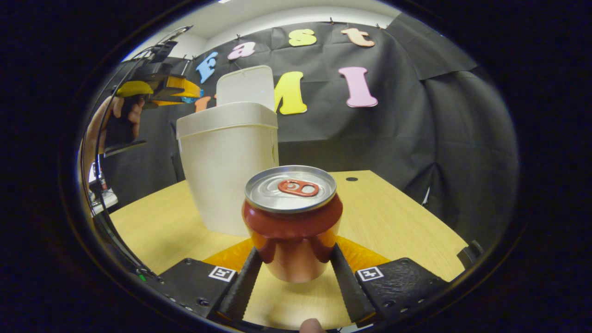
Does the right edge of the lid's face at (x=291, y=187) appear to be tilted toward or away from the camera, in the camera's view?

Toward.

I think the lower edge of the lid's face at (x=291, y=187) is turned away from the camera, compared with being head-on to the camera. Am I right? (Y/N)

N

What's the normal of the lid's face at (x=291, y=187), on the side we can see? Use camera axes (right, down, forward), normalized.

[-0.07, -0.87, -0.48]

